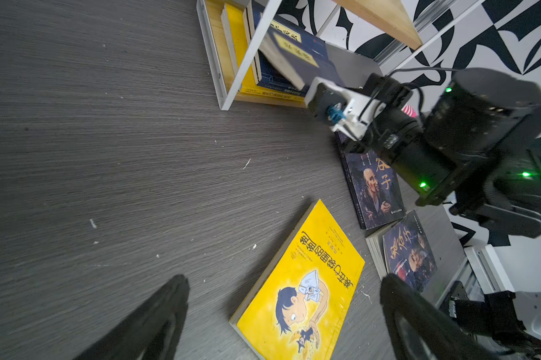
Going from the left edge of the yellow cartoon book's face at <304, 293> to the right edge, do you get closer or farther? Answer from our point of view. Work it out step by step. Normal (right, down, forward): (0.51, -0.28, -0.81)
Result: farther
